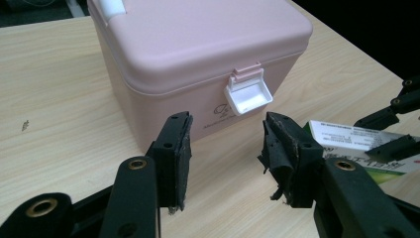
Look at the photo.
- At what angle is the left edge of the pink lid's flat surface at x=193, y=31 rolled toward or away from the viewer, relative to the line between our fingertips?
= Toward by 10°.
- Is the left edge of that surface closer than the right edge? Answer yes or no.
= Yes.
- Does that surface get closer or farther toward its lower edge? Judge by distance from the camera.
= Closer.
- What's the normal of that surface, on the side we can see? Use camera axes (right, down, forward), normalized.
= (0.17, -0.53, -0.83)
